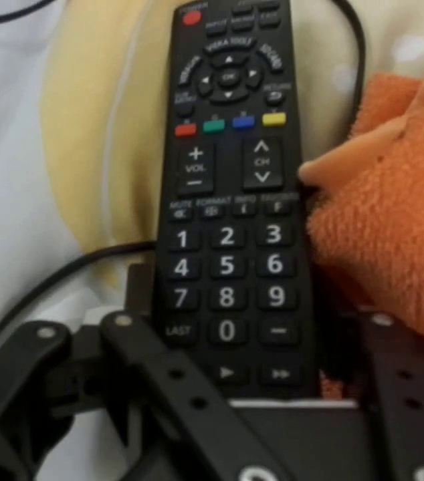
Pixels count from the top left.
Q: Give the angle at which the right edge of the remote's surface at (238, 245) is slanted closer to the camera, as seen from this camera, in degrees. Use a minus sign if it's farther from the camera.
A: 3
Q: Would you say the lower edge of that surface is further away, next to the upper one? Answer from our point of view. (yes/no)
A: No
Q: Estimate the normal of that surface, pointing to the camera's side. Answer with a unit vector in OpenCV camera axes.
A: x=-0.09, y=-0.39, z=-0.92
